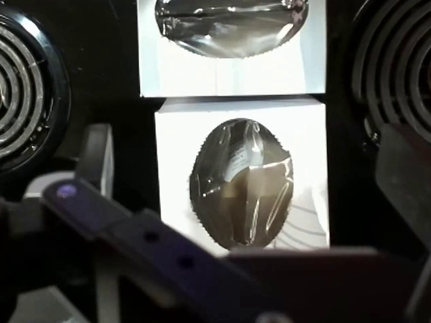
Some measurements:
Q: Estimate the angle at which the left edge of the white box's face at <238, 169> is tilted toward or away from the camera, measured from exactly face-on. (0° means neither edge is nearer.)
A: 0°
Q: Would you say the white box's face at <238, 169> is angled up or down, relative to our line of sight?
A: Down
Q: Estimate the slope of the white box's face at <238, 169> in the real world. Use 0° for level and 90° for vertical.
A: 6°
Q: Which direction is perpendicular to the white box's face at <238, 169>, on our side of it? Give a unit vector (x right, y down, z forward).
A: x=-0.04, y=0.17, z=-0.99
